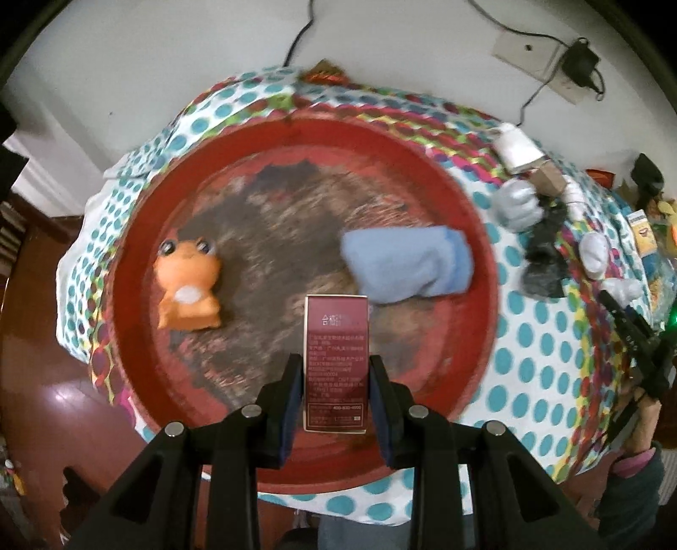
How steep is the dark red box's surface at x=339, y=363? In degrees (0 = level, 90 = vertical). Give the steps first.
Normal (right, down, forward): [0.04, -0.35, -0.94]
Up: [0.05, -0.34, -0.94]
Result: 0 degrees
